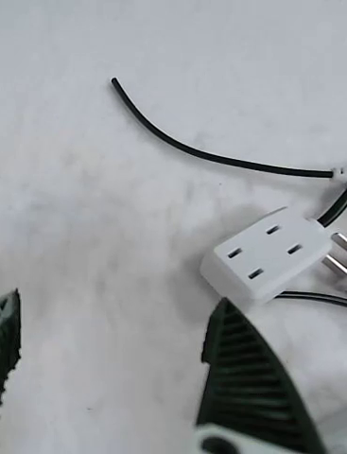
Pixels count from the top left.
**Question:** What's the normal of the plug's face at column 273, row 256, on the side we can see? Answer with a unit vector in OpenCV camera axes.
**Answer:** x=0.04, y=-0.56, z=-0.83

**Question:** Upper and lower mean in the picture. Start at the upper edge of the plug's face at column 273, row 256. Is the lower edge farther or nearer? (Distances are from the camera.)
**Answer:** Nearer.

